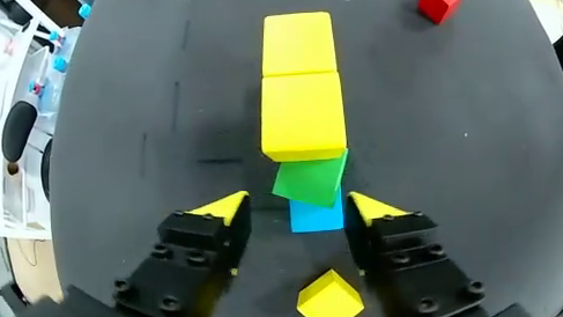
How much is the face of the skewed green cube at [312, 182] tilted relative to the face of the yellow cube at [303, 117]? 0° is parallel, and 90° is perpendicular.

2°

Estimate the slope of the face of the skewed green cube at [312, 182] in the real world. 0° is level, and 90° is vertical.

2°

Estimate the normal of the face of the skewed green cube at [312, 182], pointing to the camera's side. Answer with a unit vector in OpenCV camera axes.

(-0.17, -0.13, -0.98)

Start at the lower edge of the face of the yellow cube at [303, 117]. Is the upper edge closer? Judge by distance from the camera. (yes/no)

no

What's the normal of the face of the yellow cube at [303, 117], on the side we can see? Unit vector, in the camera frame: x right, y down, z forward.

(-0.14, -0.15, -0.98)

